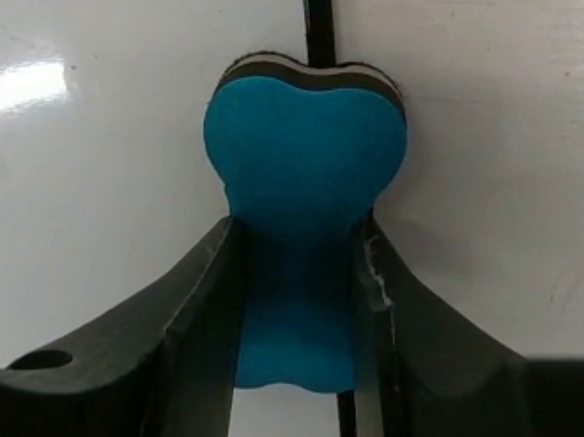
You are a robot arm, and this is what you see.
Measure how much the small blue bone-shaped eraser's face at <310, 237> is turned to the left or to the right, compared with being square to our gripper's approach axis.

Left by 3 deg.

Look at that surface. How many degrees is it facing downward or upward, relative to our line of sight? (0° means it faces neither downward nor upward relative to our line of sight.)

Down by 31 deg.

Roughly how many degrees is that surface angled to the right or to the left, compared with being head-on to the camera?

Left by 5 deg.

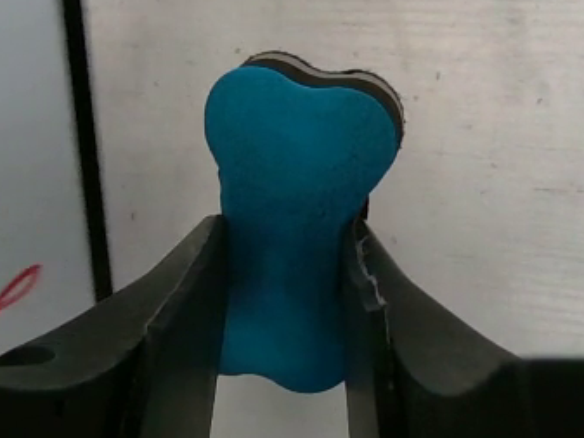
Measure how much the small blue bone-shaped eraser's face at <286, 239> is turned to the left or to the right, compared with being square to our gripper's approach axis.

Left by 7 deg.

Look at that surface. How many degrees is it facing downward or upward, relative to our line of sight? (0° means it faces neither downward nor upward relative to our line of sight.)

Down by 24 deg.

